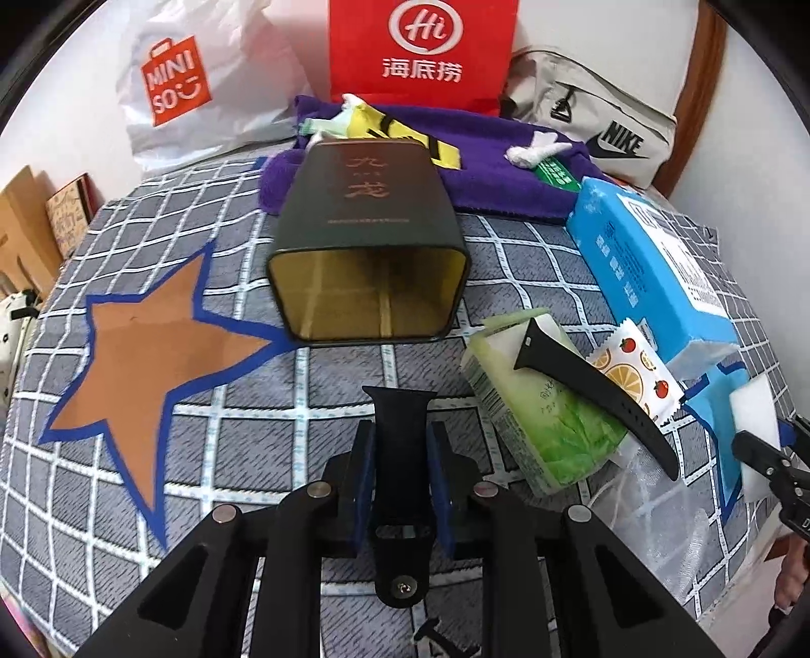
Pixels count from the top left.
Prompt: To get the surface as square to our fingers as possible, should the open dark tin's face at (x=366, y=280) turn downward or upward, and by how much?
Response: turn it 44° up

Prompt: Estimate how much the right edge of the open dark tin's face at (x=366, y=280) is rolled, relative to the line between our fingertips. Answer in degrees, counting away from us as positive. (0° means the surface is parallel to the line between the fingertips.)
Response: 5

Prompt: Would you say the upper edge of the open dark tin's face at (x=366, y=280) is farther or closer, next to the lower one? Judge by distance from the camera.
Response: closer

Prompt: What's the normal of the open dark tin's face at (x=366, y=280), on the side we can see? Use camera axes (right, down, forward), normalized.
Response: x=0.09, y=0.82, z=-0.57

